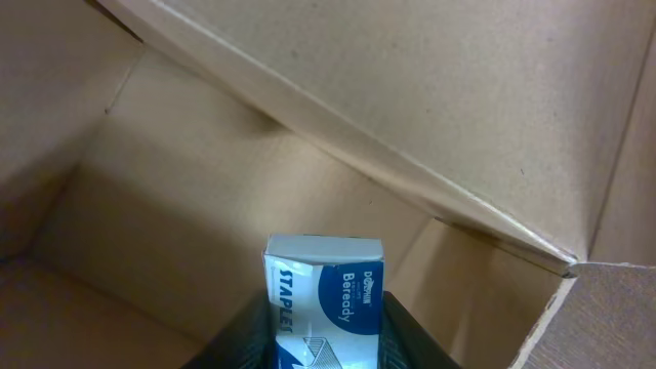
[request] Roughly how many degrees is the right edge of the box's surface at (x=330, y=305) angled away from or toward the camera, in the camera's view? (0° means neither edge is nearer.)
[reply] away by 1 deg
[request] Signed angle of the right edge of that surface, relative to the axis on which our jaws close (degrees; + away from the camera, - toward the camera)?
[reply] 0
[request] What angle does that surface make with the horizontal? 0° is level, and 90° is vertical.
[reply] 10 deg
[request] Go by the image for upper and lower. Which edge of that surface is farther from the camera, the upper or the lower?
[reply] lower
